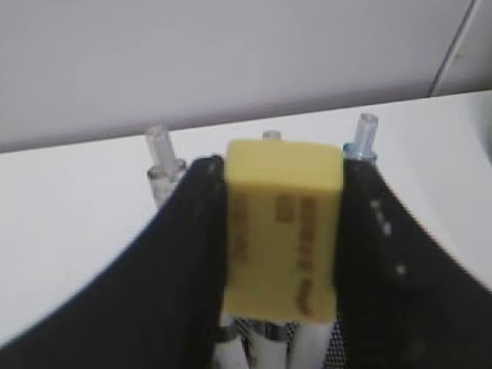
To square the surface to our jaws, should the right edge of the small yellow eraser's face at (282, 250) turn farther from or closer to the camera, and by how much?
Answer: Turn it 1° farther from the camera
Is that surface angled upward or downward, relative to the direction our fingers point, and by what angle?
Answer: 3° down
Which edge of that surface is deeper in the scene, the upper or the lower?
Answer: Lower
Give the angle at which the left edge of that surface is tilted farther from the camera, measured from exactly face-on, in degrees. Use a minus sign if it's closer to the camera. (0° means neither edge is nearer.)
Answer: 0
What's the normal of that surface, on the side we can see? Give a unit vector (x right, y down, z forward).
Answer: x=-0.05, y=0.60, z=-0.80
